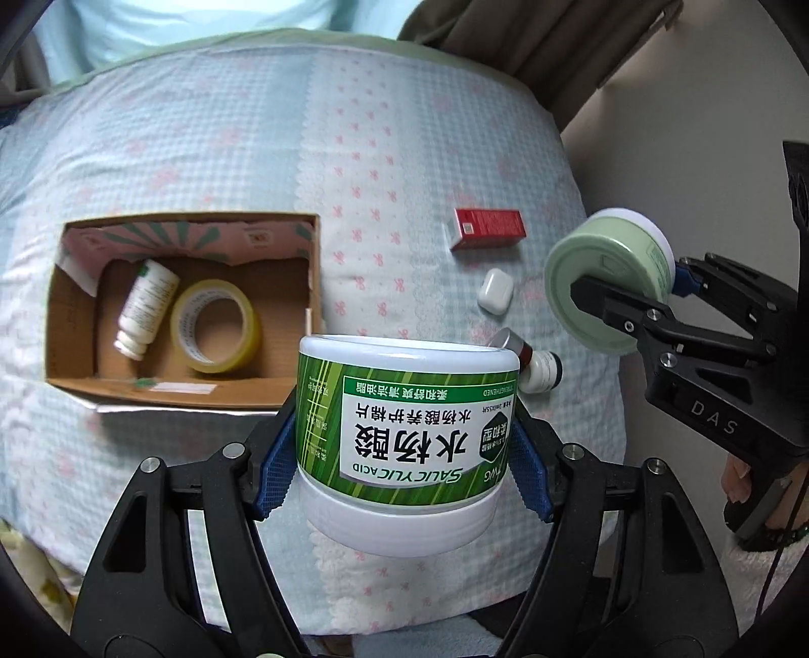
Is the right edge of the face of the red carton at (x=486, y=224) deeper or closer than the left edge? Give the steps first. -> Normal (right, down, forward): [0.26, -0.09, -0.96]
Result: Deeper.
